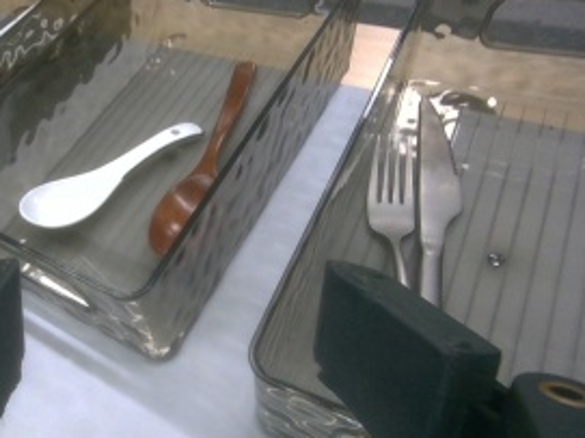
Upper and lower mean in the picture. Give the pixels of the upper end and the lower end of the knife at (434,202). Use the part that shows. (436,96) and (432,304)
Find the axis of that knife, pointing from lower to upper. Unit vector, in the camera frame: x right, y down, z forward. (0.13, -0.79, 0.60)
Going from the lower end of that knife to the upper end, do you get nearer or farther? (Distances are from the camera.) farther
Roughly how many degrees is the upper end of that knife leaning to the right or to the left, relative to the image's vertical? 1 deg to the right
